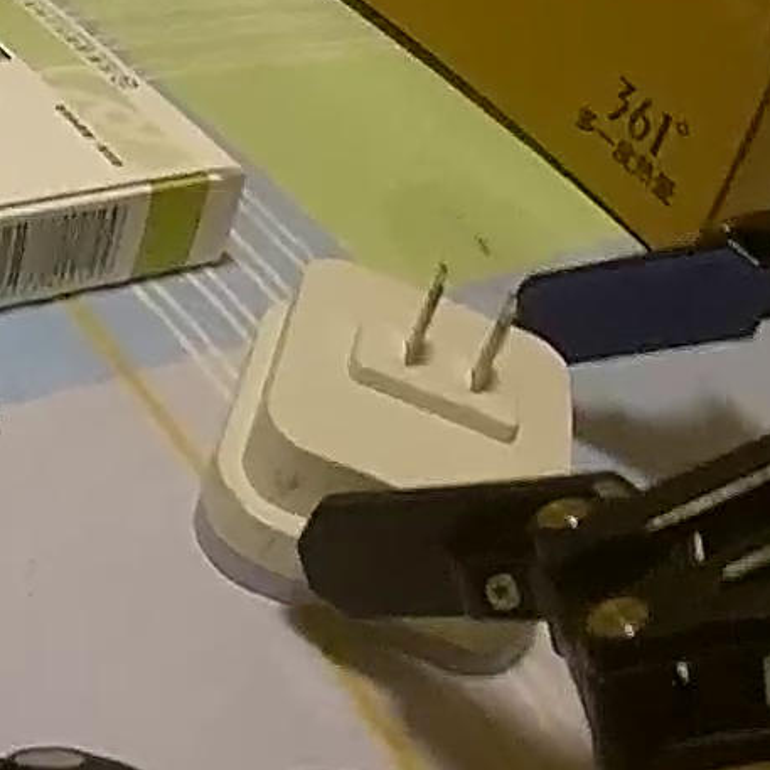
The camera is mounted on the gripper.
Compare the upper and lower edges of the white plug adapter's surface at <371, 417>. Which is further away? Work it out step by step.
Normal (right, down, forward): x=0.29, y=-0.69, z=-0.66
Result: upper

